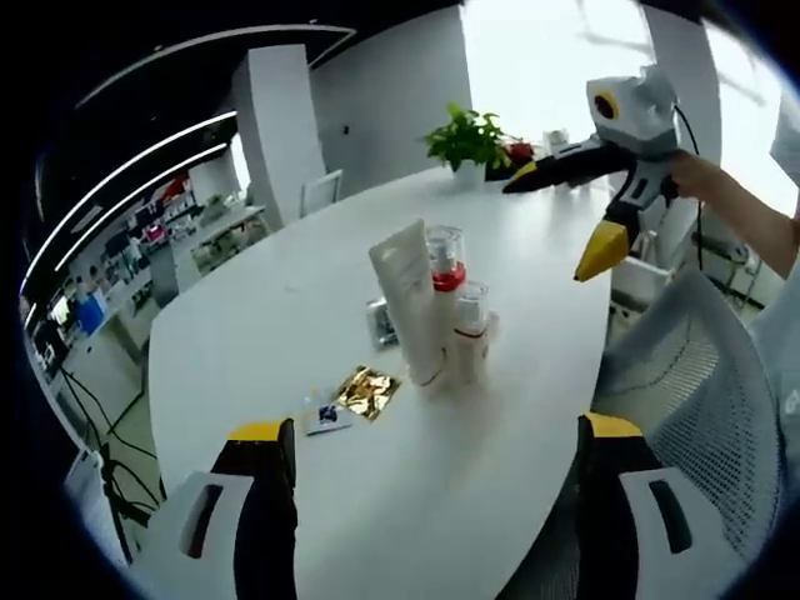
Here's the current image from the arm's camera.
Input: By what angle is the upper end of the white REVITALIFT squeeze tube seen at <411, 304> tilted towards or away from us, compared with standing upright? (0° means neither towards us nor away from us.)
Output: 5 deg away from us
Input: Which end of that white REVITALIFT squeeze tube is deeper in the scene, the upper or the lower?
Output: The lower end
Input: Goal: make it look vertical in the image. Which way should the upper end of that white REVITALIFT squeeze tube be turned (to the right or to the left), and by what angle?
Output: Turn it 12 deg to the right
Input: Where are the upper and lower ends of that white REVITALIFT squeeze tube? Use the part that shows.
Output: <395, 224> and <429, 384>
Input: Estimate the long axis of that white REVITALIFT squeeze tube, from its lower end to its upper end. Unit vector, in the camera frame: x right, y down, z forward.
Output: (-0.20, -0.84, -0.50)
